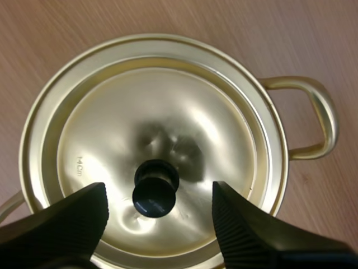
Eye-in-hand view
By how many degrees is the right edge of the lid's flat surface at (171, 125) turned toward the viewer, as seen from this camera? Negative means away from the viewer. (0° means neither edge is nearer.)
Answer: 3
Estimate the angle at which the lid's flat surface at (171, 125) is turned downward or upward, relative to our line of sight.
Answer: down by 7°
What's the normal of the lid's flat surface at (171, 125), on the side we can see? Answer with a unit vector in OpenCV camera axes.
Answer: x=-0.02, y=0.17, z=-0.99
